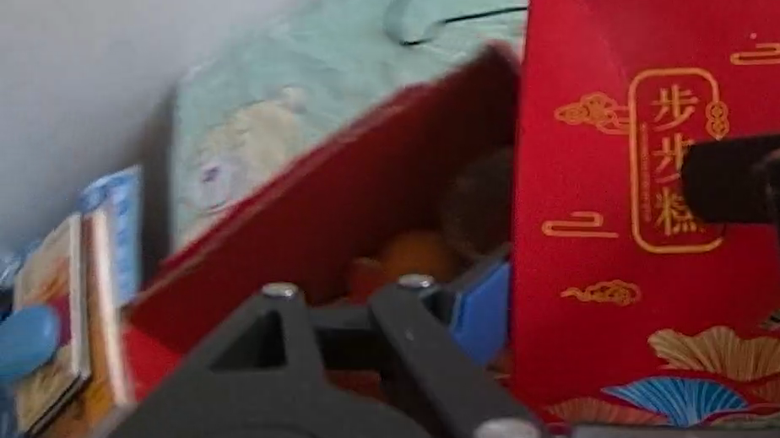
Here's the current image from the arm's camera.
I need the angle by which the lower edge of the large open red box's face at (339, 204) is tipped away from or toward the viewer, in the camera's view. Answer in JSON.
{"direction": "away", "degrees": 41}
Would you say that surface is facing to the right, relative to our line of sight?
Yes.
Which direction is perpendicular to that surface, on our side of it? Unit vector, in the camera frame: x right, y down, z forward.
x=0.35, y=0.64, z=-0.68
